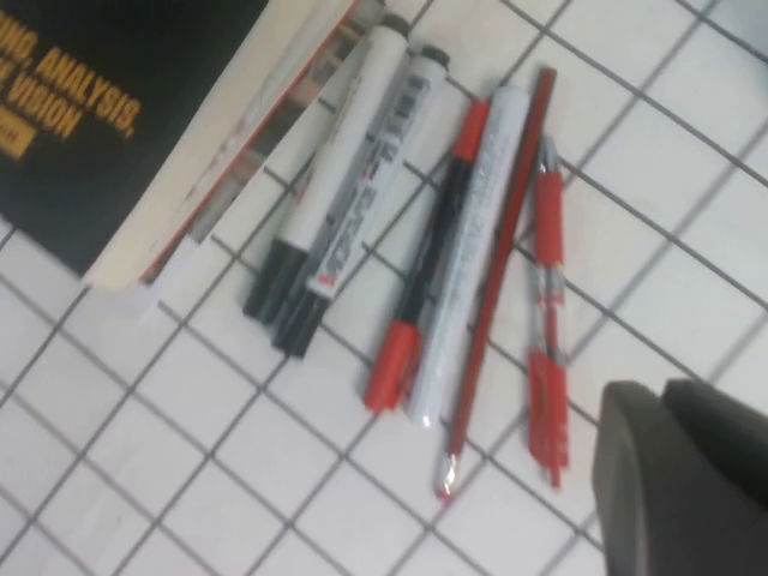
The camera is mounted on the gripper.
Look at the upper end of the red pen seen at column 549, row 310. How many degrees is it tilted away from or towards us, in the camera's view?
1° away from us.
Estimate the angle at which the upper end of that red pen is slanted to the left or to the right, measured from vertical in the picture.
0°.
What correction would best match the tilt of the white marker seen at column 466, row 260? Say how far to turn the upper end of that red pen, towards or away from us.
Turn it 1° away from us.
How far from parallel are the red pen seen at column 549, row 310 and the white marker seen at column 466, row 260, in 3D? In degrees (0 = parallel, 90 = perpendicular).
15°.
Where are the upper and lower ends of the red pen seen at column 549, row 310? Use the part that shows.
column 550, row 135 and column 548, row 487
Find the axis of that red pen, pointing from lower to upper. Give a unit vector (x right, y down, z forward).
(0.01, -1.00, 0.04)
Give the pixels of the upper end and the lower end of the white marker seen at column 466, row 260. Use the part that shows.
column 515, row 88 and column 420, row 425
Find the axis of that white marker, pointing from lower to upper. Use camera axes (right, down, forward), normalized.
(0.27, -0.96, -0.01)
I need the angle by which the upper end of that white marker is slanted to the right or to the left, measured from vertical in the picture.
16° to the right.
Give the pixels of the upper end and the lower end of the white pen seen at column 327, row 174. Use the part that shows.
column 404, row 19 and column 255, row 318
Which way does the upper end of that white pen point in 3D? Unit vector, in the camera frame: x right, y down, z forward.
(0.45, -0.89, -0.02)
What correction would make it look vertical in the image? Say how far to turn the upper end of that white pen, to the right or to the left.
Turn it 26° to the left.
